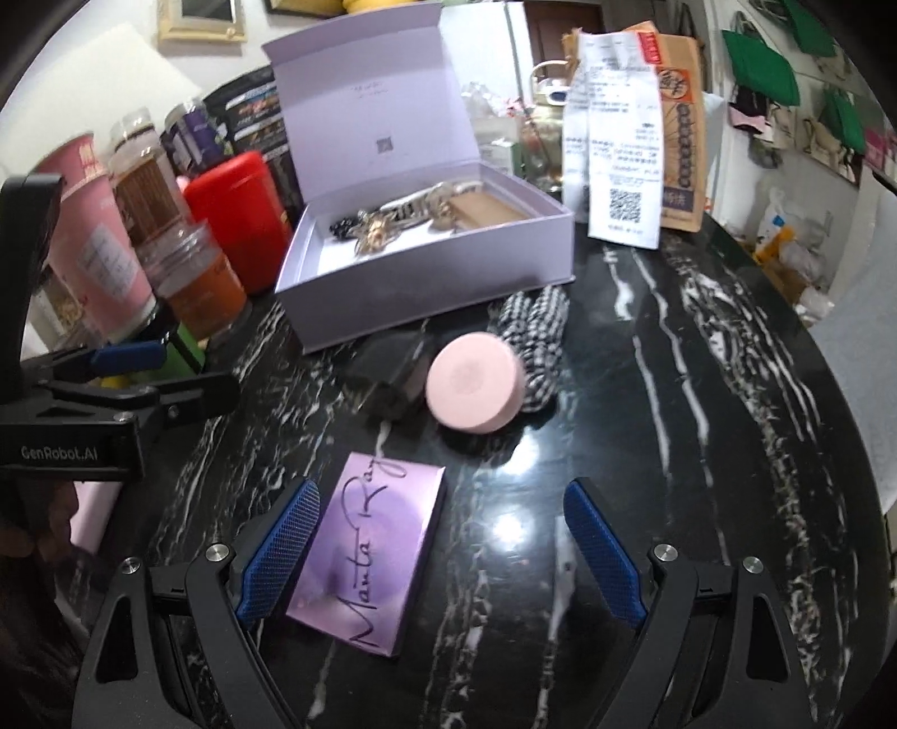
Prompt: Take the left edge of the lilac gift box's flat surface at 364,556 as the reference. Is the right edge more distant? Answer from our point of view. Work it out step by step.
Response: Normal (right, down, forward): [-0.16, -0.68, -0.71]
Result: Nope

